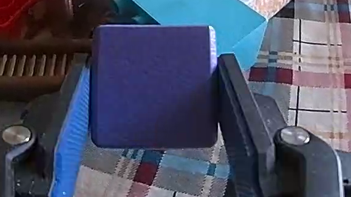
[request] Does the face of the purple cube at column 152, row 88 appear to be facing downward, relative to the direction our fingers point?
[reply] No
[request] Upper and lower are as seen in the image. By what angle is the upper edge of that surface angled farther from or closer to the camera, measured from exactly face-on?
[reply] 4° farther from the camera
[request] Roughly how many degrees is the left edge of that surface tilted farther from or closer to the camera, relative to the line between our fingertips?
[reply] 0°
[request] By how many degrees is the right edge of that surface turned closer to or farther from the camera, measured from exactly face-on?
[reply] 0°
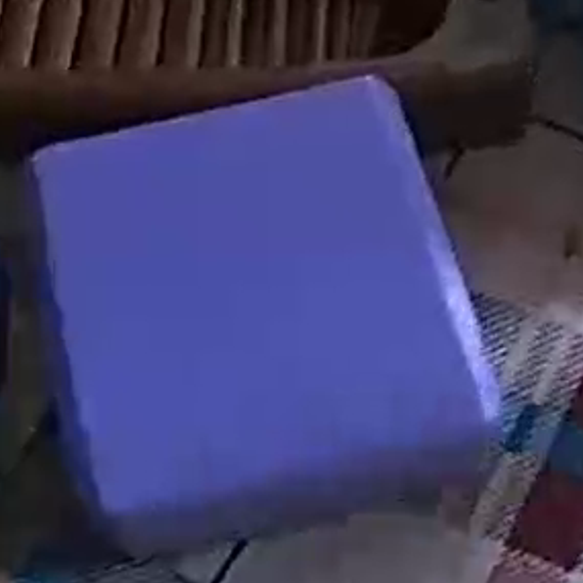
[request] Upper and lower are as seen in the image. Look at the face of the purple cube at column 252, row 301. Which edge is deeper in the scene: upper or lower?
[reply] The upper edge
